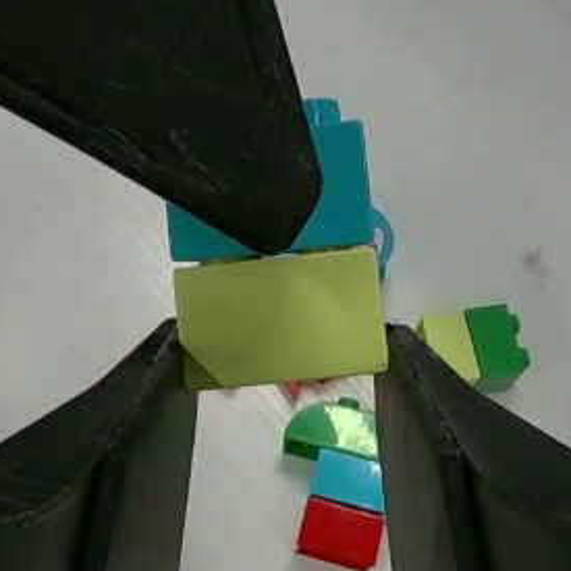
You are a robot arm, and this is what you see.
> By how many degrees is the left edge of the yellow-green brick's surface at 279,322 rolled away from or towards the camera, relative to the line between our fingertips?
3 degrees away
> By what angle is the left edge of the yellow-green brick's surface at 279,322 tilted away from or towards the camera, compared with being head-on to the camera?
4 degrees away
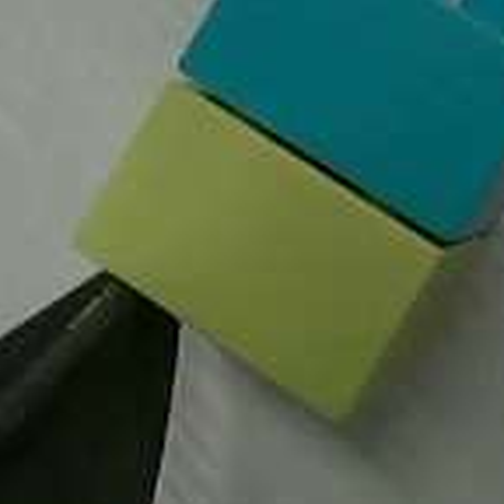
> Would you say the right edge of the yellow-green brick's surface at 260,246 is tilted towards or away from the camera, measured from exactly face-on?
towards
